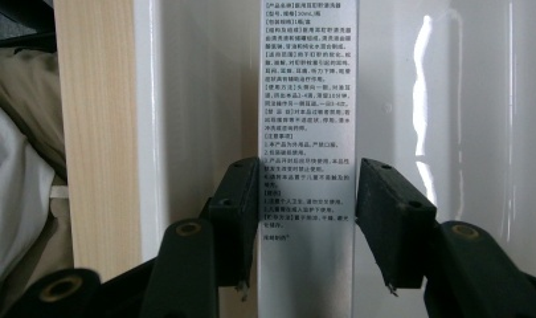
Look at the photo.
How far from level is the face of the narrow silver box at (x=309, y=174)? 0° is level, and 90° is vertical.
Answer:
6°
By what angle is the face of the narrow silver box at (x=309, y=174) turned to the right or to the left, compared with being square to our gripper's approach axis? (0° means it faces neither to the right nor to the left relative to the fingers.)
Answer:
3° to the left
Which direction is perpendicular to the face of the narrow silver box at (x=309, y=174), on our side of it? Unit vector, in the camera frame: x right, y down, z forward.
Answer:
x=-0.08, y=-0.02, z=-1.00
